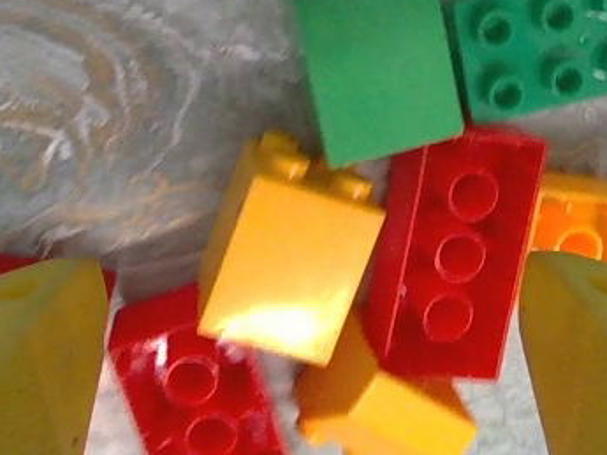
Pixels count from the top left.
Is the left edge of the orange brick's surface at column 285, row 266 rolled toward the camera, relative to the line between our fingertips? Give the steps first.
Normal (right, down, forward): (0.14, 0.39, -0.91)
Line between the fingertips: (1.00, 0.00, -0.01)
Result: yes

